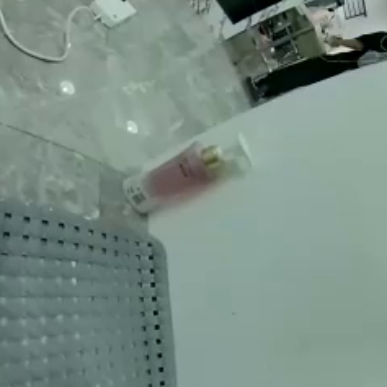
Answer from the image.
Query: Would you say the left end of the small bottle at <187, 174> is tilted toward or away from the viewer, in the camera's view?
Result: away from the viewer
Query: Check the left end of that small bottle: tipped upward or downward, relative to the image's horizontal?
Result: downward
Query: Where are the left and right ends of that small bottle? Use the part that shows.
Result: <129, 202> and <248, 148>
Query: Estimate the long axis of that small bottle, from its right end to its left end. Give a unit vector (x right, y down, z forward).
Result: (-0.87, 0.35, 0.36)
